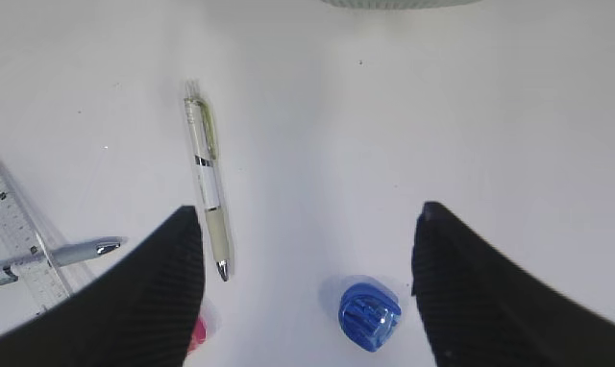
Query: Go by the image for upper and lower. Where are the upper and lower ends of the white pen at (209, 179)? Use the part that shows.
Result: (193, 82) and (225, 281)
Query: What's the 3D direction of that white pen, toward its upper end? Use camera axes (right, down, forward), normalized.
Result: [-0.17, -0.98, -0.10]
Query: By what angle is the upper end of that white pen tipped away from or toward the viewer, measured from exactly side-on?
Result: Toward the viewer by 3 degrees.
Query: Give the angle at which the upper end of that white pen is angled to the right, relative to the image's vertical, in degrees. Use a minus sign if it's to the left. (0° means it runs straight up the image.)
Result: -9
